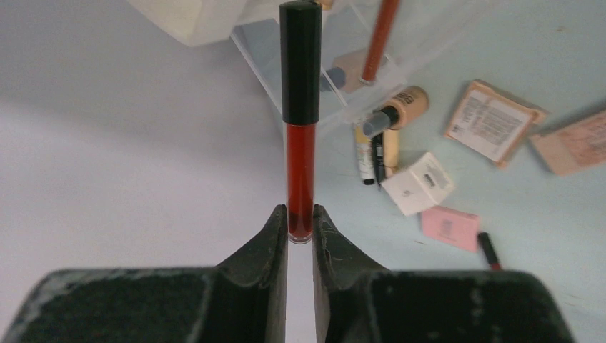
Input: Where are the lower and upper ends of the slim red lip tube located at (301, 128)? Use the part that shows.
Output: (302, 243) and (300, 1)
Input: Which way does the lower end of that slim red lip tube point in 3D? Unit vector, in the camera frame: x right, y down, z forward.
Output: x=0.00, y=0.81, z=0.59
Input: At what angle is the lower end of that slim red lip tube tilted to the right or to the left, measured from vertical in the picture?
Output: 0 deg.
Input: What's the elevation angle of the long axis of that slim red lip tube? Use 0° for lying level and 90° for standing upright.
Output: 3 deg.
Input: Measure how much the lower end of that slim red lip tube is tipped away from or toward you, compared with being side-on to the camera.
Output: Away from me by 32 deg.
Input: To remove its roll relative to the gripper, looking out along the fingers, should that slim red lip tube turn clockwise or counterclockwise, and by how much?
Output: 0 deg.
